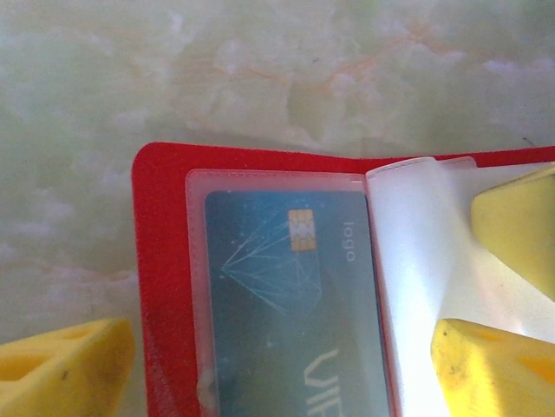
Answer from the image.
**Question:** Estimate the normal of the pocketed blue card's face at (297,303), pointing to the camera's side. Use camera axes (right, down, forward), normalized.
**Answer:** [0.29, -0.15, -0.95]

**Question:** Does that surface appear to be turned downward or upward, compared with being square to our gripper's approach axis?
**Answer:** up

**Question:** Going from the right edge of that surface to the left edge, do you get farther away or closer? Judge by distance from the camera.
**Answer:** closer

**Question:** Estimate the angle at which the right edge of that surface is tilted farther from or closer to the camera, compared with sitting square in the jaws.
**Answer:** farther by 18°

